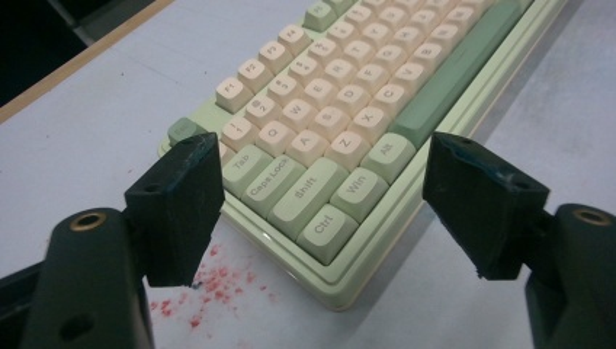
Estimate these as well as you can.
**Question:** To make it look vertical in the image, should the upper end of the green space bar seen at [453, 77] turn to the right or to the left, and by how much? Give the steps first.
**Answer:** Ends: upper [516, 0]; lower [402, 139]
Result: Turn it 39° to the left

